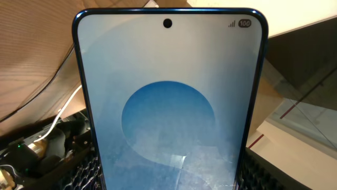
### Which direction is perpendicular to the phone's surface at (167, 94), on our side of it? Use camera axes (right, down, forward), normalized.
[-0.04, 0.34, -0.94]

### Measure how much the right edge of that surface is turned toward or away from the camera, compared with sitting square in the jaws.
Toward the camera by 2°

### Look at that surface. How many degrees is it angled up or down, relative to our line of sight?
Down by 20°

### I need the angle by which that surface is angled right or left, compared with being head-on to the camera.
Left by 2°

